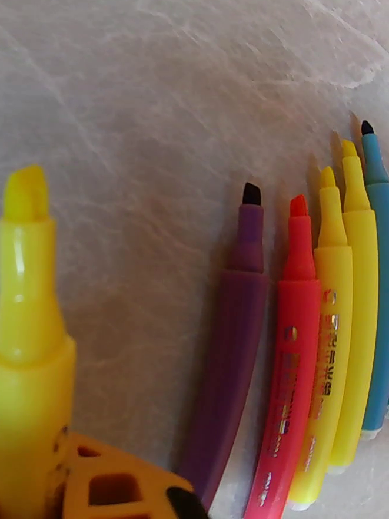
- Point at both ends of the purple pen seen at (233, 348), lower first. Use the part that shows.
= (187, 505) and (250, 182)
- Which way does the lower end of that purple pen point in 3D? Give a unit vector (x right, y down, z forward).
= [-0.12, 0.99, -0.09]
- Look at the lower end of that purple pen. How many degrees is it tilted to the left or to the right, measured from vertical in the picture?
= 11 deg left.
